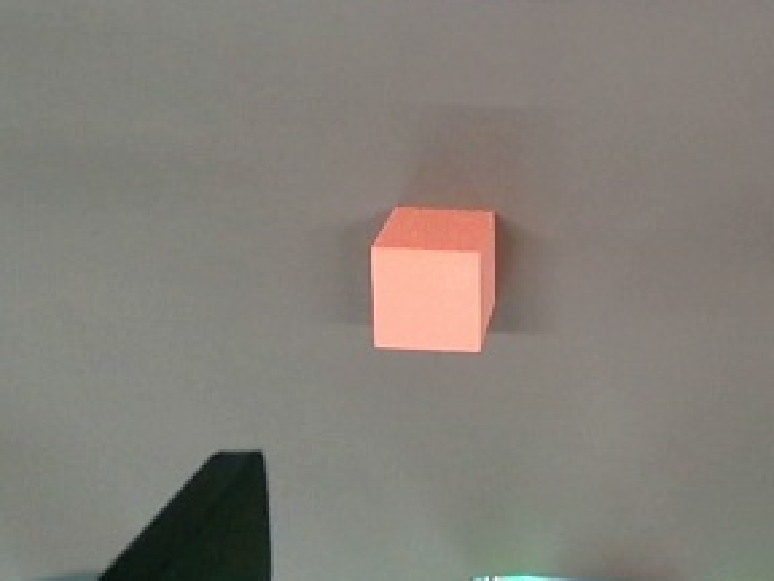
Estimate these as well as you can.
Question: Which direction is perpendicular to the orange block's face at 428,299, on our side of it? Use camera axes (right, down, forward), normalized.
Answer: x=-0.20, y=0.42, z=-0.88

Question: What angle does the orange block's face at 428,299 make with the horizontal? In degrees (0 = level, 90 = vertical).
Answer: 2 degrees

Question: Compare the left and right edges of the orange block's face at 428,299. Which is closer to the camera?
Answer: The right edge

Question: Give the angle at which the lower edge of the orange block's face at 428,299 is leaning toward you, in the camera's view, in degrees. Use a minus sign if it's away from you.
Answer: -26

